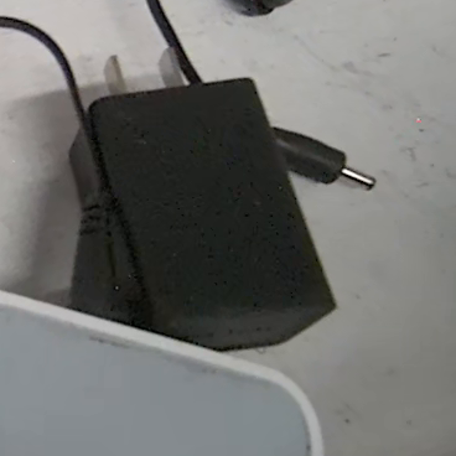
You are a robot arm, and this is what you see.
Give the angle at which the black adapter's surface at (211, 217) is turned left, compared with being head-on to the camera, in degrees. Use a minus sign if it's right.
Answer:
-24
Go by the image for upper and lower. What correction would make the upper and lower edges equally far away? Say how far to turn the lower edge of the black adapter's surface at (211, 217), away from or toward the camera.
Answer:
turn it away from the camera by 25 deg
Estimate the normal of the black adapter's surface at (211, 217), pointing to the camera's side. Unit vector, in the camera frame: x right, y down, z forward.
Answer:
(0.39, -0.39, -0.84)
